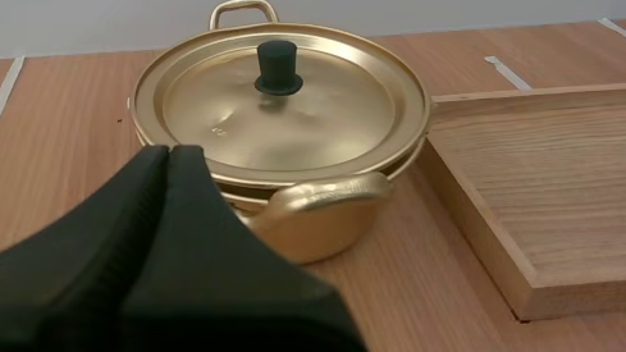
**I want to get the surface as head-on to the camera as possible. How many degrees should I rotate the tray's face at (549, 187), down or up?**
turn it down by 51°

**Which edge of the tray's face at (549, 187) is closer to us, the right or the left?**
the left edge

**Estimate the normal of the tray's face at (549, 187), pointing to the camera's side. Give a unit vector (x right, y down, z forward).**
(0.07, -0.74, -0.67)

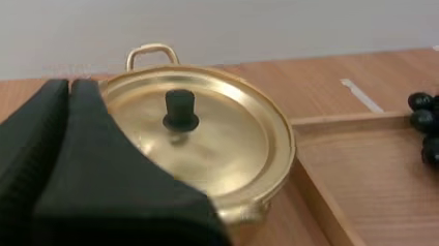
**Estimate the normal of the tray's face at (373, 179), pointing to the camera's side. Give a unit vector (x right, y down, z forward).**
(0.06, -0.78, -0.62)

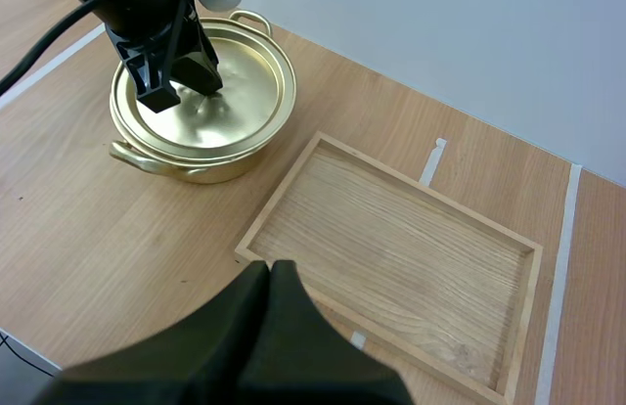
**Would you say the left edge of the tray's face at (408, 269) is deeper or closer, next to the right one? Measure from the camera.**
closer

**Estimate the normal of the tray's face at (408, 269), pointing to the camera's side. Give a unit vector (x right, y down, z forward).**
(0.12, -0.42, -0.90)

